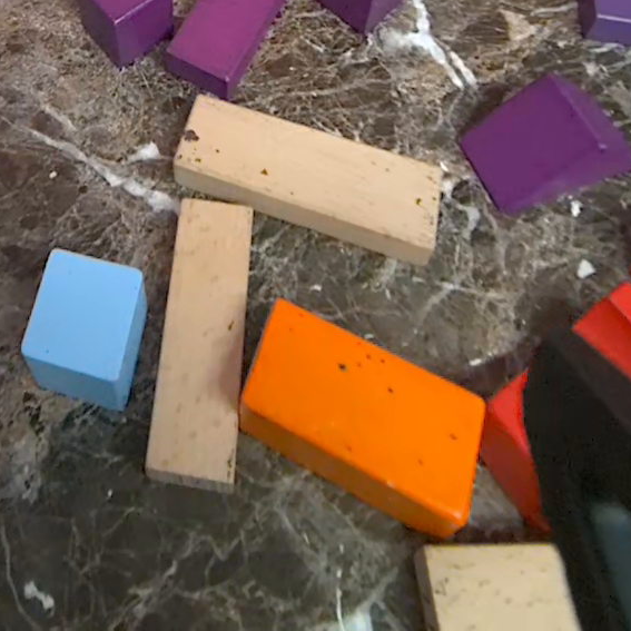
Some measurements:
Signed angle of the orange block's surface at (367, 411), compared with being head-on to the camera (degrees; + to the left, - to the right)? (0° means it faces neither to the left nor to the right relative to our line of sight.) -9
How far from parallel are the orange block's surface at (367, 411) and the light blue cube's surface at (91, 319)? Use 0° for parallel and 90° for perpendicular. 1°.
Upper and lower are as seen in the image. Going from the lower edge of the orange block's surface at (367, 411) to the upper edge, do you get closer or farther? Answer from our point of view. Farther.
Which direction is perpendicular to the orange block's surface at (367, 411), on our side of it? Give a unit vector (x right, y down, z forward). x=0.09, y=-0.31, z=-0.95
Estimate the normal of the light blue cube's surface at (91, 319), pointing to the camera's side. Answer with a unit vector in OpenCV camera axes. x=0.11, y=-0.30, z=-0.95
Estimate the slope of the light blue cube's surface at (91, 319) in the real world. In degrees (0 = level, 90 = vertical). 1°.
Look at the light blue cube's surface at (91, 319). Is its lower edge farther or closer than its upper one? Closer.
